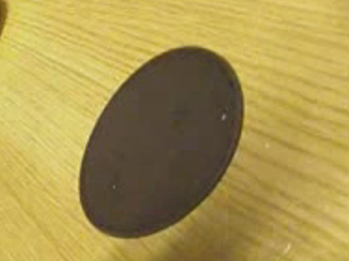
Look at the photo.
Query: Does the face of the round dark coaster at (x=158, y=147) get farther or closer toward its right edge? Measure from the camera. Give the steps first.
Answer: Normal (right, down, forward): x=-0.59, y=-0.36, z=-0.72
Result: Closer.
